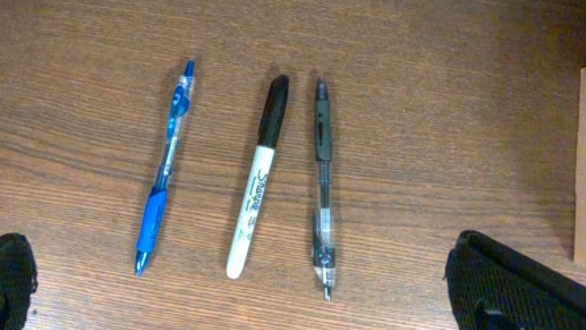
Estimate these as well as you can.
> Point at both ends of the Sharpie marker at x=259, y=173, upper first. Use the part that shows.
x=284, y=75 and x=232, y=278
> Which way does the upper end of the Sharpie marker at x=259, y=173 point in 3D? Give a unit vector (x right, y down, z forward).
[0.24, -0.97, 0.03]
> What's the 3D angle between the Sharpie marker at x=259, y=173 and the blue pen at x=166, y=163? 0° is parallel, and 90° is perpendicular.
2 degrees
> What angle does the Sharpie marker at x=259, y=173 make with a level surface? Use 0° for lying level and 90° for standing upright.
0 degrees
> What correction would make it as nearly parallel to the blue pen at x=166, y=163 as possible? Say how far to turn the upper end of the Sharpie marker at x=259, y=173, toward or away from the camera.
turn it 1 degree toward the camera
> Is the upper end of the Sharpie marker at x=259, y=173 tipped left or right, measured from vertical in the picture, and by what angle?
14 degrees right
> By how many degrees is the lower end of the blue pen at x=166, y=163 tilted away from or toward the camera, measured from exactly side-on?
3 degrees away
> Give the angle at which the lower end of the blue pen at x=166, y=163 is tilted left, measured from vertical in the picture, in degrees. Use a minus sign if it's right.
14
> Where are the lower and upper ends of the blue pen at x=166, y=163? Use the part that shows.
x=138, y=275 and x=191, y=60
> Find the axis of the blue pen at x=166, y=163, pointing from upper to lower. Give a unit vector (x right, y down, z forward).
[-0.21, 0.98, -0.01]
